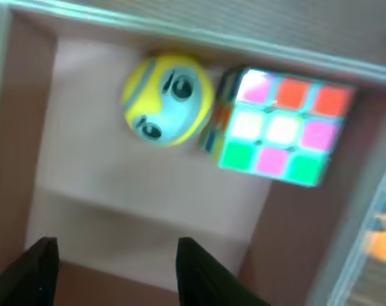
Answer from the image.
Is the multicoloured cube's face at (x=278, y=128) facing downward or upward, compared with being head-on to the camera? Down
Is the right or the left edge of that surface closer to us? Left
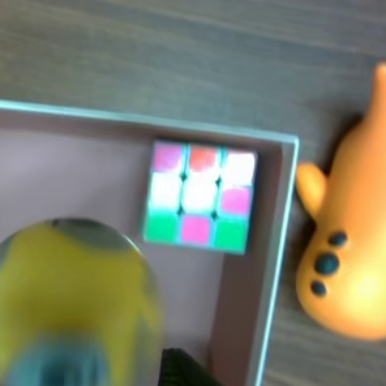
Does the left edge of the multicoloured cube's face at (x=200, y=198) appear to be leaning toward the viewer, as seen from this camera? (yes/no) Yes
